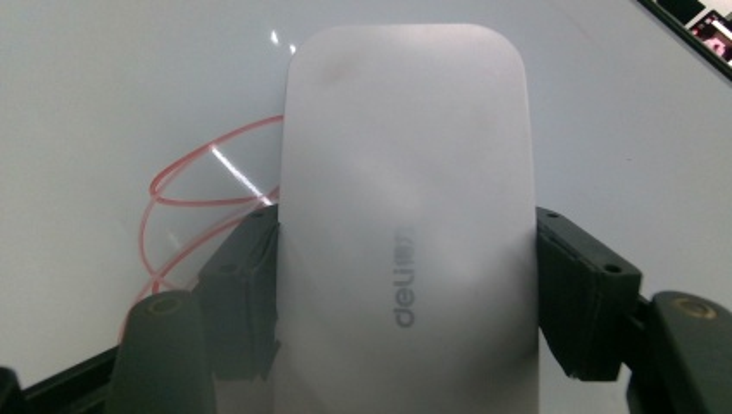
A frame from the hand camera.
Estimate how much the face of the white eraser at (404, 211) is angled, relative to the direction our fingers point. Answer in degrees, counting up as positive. 27
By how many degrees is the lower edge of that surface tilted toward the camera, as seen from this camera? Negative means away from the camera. 9
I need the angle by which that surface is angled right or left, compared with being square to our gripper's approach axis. 3 degrees left.
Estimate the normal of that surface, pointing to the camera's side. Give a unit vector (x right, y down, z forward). [-0.03, -0.16, -0.99]
